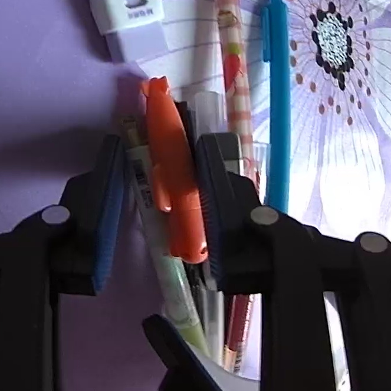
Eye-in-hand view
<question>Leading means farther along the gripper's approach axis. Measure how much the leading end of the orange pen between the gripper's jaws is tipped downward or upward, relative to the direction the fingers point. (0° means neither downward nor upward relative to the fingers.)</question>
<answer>60° up</answer>
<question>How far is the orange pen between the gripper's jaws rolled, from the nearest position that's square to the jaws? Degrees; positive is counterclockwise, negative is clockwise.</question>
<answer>14</answer>
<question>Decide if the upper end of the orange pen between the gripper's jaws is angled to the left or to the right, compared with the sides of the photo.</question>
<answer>left</answer>
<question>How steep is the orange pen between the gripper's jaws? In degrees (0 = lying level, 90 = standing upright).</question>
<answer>12°</answer>
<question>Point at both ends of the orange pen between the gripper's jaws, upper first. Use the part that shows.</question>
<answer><154, 77> and <194, 264></answer>
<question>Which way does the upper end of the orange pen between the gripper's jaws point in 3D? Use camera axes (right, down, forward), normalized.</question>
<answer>x=-0.21, y=-0.97, z=-0.14</answer>
